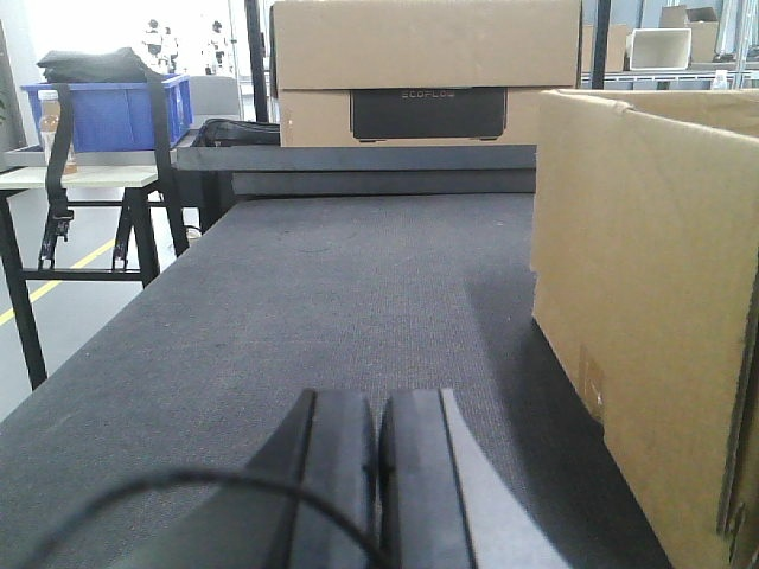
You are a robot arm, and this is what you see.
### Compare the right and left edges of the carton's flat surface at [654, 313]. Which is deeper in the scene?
the left edge

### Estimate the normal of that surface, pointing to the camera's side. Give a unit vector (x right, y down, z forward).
(-1.00, 0.06, 0.04)

